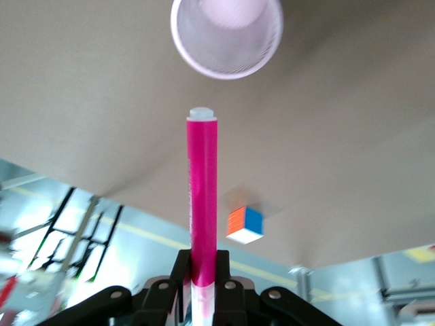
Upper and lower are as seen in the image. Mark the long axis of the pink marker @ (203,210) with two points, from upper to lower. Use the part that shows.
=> (203,107) and (203,325)
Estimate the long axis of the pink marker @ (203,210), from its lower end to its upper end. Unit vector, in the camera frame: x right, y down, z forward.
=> x=0.02, y=-0.91, z=-0.42
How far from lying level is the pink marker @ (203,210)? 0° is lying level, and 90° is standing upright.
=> 27 degrees
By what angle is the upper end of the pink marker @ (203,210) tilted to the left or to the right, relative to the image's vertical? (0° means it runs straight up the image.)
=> 0 degrees
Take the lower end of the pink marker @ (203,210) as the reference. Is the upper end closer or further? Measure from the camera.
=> closer
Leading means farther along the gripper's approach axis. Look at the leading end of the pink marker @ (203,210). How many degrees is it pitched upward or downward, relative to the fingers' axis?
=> 69 degrees downward
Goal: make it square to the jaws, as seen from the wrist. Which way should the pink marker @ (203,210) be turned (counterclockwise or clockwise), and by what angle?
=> turn it 3 degrees counterclockwise
